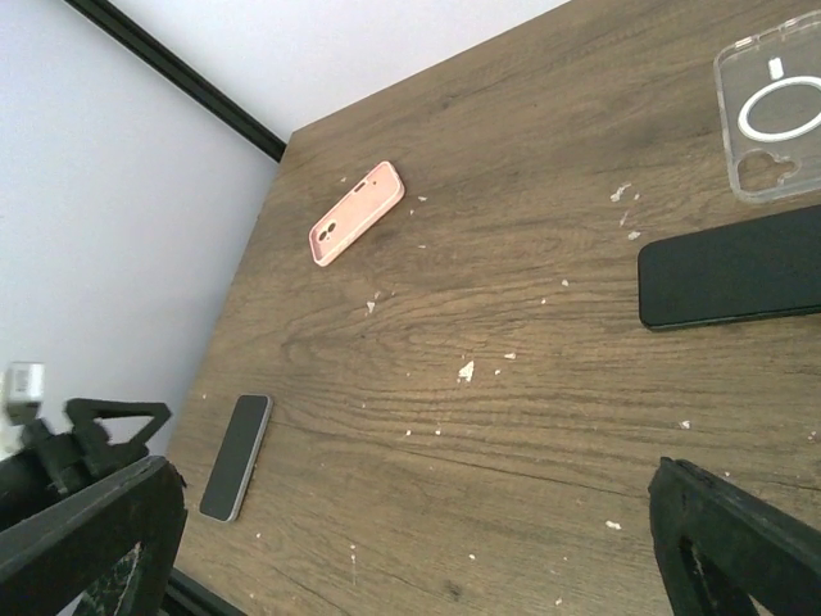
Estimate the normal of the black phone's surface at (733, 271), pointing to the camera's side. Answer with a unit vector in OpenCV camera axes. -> x=-0.63, y=-0.42, z=-0.65
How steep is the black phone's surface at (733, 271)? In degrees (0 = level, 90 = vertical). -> 1 degree
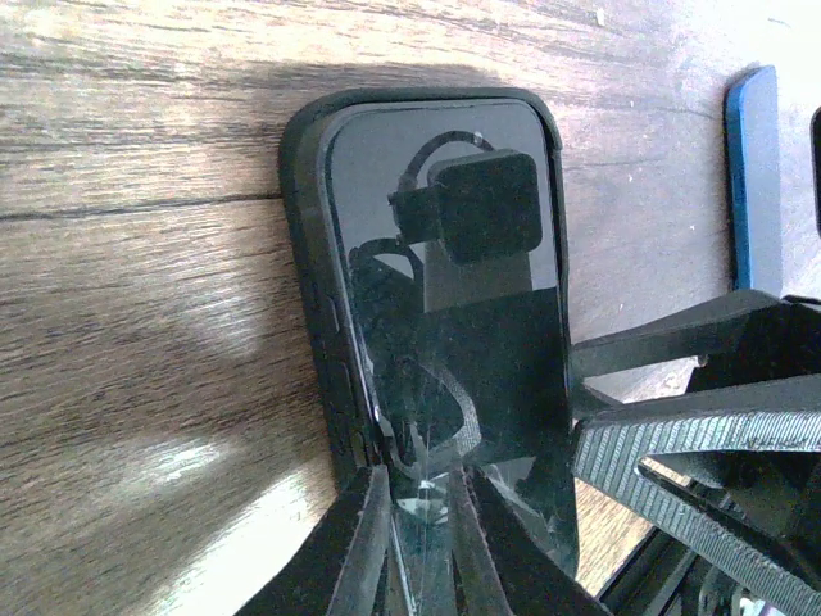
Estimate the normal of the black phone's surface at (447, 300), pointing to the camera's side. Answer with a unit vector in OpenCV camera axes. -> x=0.63, y=0.08, z=-0.77
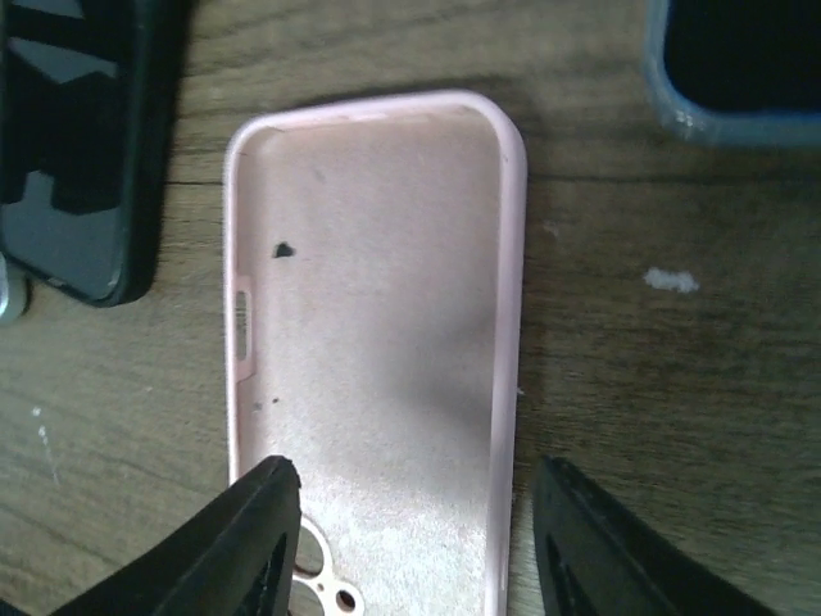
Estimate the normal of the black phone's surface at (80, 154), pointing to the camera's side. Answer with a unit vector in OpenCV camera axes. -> x=-0.43, y=0.09, z=-0.90
